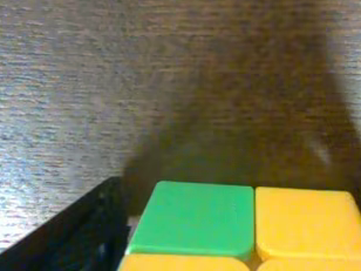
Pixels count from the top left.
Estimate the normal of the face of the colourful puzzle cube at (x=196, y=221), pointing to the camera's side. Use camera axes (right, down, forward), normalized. (0.00, -0.93, -0.38)
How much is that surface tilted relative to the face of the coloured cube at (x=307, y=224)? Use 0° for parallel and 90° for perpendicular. 2°
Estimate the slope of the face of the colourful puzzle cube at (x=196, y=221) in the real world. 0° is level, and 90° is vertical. 87°
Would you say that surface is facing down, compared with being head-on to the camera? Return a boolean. false
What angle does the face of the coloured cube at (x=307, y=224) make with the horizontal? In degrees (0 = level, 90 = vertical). 87°
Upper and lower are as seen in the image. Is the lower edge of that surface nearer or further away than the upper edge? nearer
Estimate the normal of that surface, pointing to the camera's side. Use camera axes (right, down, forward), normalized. (0.04, -0.92, -0.38)
